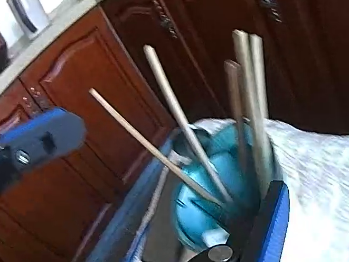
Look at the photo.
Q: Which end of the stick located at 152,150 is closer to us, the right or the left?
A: left
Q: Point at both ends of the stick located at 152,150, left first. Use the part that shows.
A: 90,88 and 220,206
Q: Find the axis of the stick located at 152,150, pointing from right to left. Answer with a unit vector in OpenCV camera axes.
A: (-0.74, -0.66, -0.16)
